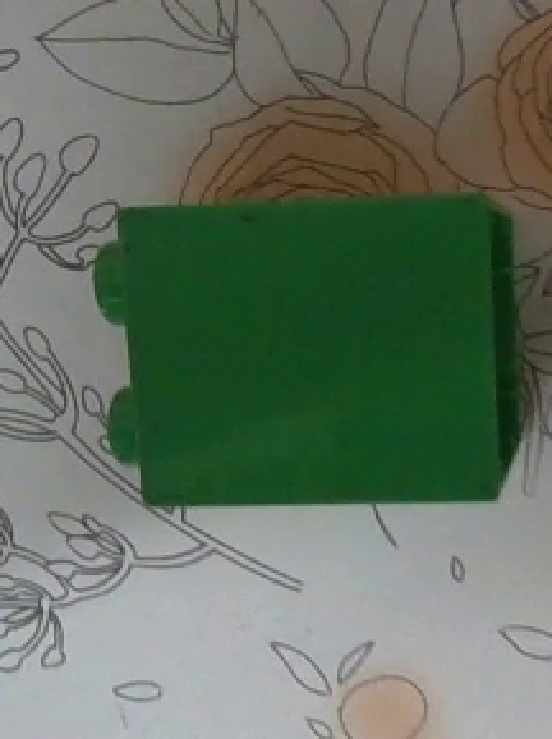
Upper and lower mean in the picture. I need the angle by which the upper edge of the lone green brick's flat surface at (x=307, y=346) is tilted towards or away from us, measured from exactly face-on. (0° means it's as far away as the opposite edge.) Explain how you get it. Normal (right, down, forward): x=-0.30, y=0.11, z=-0.95
Result: 5° towards.
